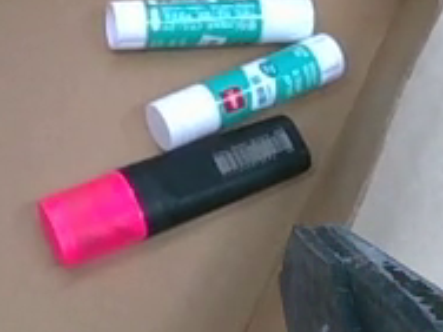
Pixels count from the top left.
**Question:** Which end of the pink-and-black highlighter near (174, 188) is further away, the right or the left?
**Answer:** right

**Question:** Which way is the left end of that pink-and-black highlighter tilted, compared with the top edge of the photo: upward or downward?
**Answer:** down

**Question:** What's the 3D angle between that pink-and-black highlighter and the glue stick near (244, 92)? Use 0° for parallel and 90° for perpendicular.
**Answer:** 3 degrees

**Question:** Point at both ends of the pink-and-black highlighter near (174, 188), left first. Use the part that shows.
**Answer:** (47, 238) and (303, 138)

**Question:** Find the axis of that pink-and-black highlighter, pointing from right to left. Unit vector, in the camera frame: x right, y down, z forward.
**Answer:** x=-0.84, y=0.33, z=-0.44

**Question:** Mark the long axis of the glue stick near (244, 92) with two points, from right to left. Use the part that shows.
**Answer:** (341, 51) and (150, 131)

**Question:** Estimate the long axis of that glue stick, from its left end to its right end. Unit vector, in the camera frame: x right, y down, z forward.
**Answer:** x=0.84, y=-0.37, z=0.40

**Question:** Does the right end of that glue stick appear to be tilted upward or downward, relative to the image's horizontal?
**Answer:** up

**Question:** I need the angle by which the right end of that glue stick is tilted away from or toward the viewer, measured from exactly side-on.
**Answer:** away by 27 degrees

